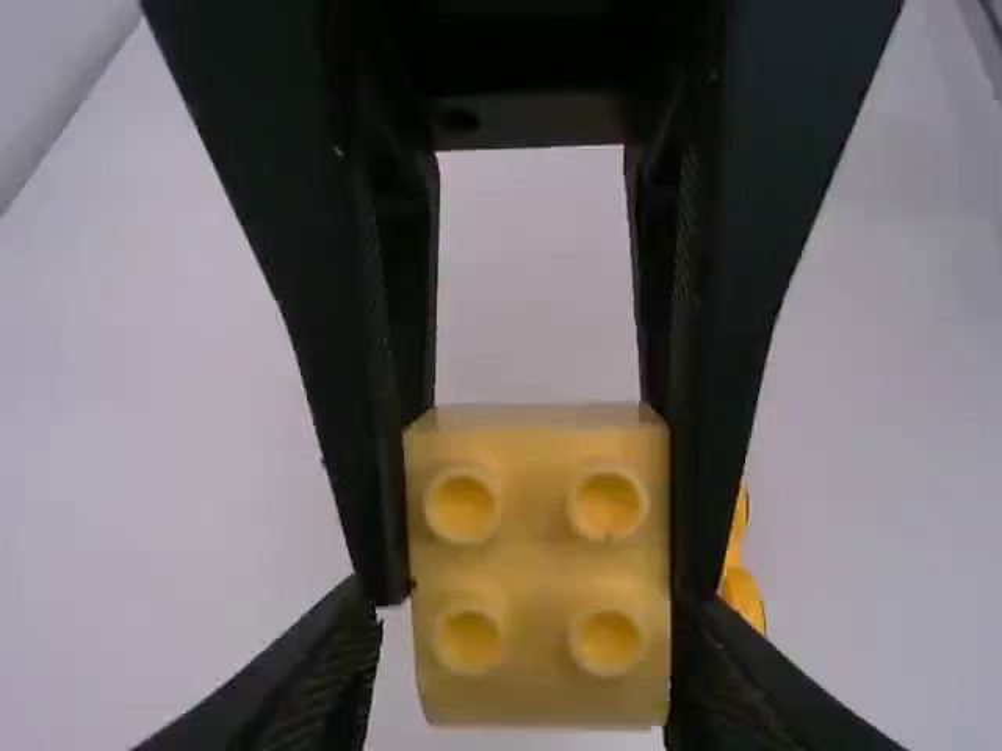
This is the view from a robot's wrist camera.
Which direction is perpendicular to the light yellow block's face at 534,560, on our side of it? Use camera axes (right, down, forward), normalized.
x=-0.04, y=0.07, z=-1.00
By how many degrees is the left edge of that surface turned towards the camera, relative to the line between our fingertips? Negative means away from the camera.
-1
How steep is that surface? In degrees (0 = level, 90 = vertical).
34°.
